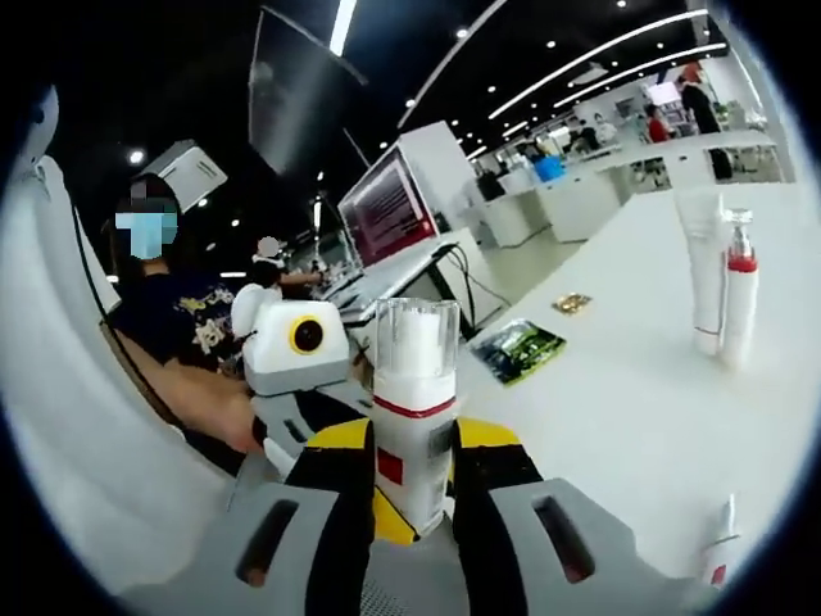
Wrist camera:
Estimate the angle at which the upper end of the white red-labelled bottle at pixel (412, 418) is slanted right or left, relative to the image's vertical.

Right by 1 deg.

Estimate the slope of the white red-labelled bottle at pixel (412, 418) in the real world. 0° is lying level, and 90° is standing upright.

57 deg.

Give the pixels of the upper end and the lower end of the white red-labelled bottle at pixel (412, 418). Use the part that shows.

(413, 299) and (410, 535)

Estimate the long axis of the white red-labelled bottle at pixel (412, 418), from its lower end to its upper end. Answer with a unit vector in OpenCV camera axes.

(0.01, -1.00, -0.05)

